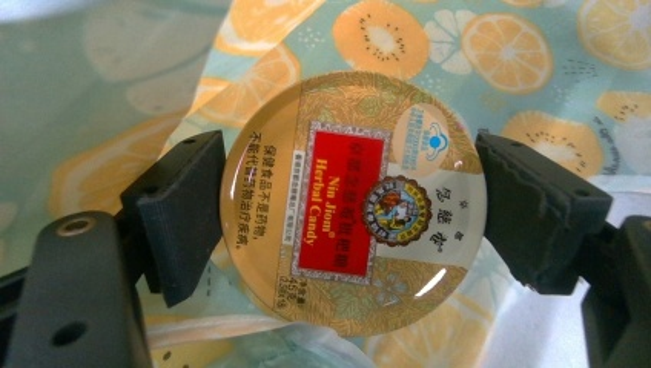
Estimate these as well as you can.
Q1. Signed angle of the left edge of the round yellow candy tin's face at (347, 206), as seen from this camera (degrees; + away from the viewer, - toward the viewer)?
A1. -4

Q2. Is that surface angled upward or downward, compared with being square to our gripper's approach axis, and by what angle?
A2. 17° upward

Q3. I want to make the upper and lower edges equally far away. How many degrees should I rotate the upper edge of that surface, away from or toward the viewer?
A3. turn it 4° away from the viewer

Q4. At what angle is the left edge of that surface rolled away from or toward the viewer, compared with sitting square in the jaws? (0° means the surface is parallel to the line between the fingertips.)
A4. 0°

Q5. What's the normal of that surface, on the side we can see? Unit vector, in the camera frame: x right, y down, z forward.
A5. (0.00, 0.01, -1.00)

